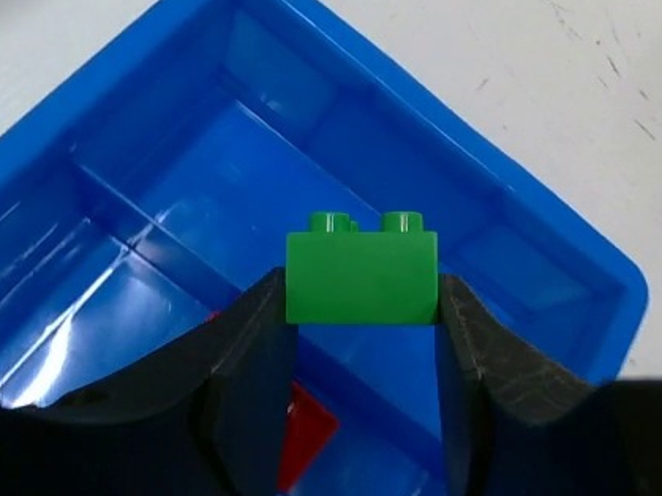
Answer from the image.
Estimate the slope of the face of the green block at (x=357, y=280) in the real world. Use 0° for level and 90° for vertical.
26°
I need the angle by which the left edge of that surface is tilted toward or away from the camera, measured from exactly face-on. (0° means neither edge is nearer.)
Away from the camera by 6°
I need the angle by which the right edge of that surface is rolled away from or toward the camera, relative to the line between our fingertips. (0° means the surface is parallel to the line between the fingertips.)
Toward the camera by 2°
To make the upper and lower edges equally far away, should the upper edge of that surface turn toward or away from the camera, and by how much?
Turn it toward the camera by 2°
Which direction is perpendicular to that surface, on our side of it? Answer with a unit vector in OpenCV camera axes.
[-0.14, -0.08, -0.99]
